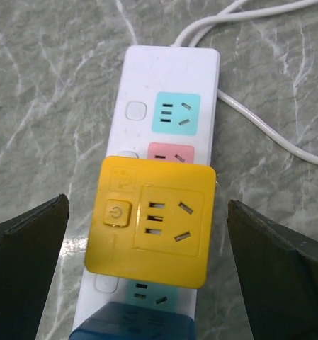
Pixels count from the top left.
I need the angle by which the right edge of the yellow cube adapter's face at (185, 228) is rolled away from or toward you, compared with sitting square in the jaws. Toward me by 6 deg.
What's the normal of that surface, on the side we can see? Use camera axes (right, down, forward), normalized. [-0.10, -0.27, -0.96]
